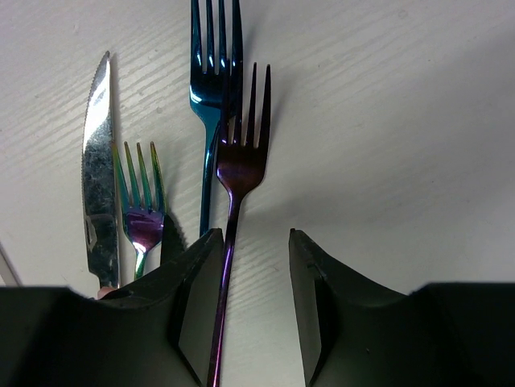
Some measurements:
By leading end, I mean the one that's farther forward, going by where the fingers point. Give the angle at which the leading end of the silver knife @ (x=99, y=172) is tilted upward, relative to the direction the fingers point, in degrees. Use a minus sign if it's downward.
55
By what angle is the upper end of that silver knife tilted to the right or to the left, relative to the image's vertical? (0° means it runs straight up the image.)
1 degree left
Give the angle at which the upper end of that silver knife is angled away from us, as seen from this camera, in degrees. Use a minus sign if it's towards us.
-14
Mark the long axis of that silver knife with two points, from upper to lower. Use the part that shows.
(x=98, y=49) and (x=102, y=289)
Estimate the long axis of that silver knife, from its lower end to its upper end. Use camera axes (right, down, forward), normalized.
(0.11, -0.96, -0.25)
